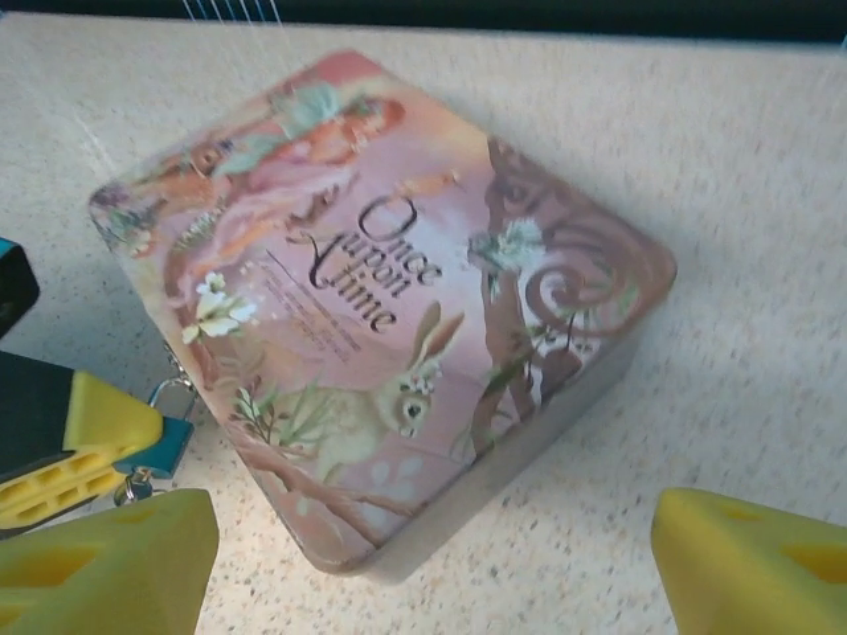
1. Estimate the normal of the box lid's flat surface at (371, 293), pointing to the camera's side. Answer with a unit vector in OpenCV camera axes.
[-0.14, -0.52, -0.84]
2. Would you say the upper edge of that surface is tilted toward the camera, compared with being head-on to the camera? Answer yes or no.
no
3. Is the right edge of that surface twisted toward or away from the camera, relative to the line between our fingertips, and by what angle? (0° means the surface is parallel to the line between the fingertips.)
7° toward
